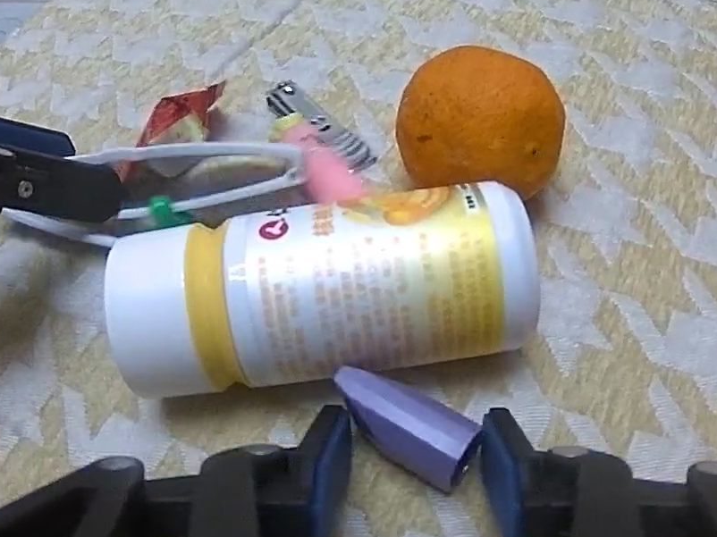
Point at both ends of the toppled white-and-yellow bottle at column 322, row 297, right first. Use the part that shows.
column 537, row 257 and column 108, row 335
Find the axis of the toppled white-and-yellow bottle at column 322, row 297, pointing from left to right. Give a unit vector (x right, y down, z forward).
(0.98, -0.18, -0.01)
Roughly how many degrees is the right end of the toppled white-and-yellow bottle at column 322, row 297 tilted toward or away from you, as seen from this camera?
5° toward
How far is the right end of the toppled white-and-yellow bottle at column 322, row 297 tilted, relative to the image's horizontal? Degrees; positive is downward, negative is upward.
-10
